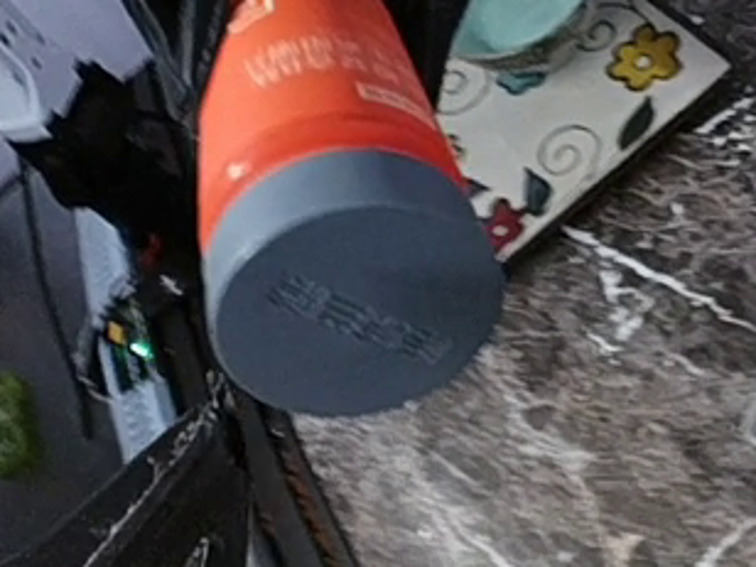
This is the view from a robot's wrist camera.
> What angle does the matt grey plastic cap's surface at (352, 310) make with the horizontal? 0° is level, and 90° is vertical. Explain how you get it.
Normal (right, down, forward): [0.19, 0.59, -0.79]
Up: [-0.50, -0.43, -0.75]
Result: 76 degrees
